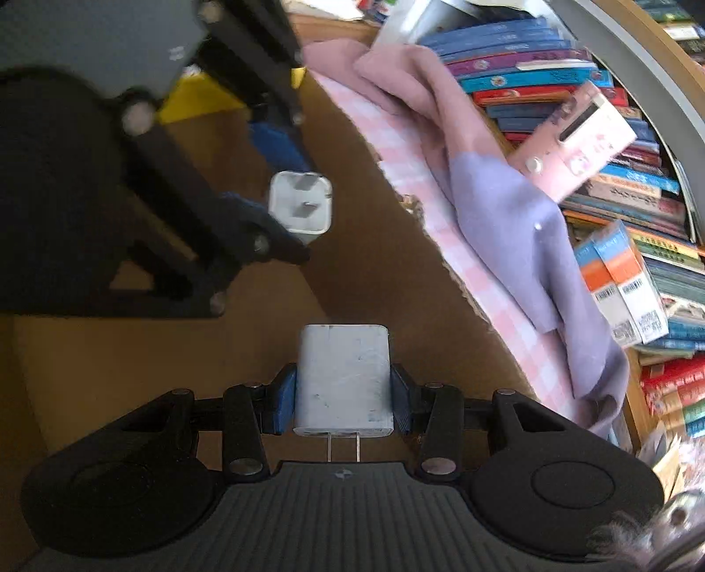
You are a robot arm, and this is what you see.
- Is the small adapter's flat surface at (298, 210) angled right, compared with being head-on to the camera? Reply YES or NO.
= YES
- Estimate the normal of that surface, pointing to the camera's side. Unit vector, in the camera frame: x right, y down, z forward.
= [0.31, 0.00, -0.95]
